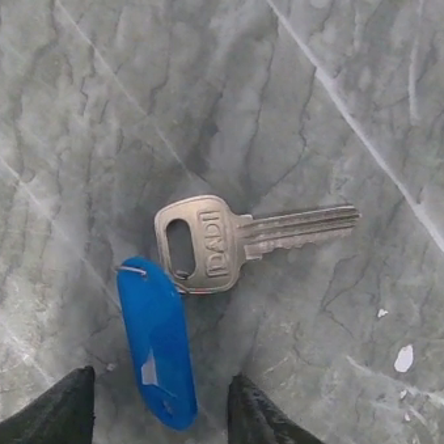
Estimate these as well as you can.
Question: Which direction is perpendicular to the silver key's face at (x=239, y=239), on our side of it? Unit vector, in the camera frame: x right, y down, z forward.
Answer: x=0.16, y=-0.07, z=-0.99

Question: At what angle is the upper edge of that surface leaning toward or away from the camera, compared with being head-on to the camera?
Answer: away by 2 degrees

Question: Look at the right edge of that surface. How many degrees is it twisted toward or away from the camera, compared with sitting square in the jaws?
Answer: away by 5 degrees

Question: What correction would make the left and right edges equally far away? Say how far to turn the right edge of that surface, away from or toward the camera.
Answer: turn it toward the camera by 11 degrees

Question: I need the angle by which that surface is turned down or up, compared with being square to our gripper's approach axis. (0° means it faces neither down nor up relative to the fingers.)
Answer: up by 45 degrees

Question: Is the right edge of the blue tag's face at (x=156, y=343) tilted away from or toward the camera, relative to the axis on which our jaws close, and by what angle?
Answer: toward by 44 degrees

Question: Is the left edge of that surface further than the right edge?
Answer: yes

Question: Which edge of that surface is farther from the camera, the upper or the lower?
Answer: lower

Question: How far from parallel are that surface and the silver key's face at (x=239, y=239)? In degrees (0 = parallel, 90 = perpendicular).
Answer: 56 degrees

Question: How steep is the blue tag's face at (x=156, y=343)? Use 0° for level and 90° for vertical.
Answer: 50 degrees

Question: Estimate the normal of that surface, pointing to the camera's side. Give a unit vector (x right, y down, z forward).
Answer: x=-0.65, y=0.31, z=-0.69

